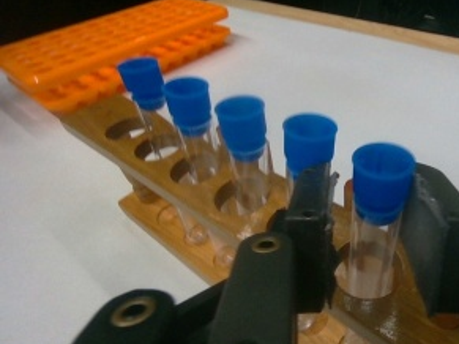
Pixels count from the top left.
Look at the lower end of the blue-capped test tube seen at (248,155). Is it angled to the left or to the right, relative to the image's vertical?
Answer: right
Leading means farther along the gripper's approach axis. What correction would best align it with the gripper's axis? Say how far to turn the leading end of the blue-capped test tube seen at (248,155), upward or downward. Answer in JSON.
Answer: {"turn": "up", "degrees": 66}
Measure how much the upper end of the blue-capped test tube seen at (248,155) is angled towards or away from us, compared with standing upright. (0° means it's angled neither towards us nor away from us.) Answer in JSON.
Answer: {"direction": "towards", "degrees": 1}
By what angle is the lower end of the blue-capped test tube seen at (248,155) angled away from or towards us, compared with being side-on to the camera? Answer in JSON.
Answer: {"direction": "away", "degrees": 40}
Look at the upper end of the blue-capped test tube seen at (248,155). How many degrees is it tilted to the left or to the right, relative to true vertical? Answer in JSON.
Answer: {"direction": "right", "degrees": 5}
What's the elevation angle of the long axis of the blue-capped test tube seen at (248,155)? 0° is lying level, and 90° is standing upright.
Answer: 85°
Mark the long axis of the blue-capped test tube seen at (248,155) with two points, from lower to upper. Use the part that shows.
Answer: (258,212) and (239,96)
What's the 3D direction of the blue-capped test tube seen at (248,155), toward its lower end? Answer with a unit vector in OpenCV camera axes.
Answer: [0.16, 0.74, 0.65]
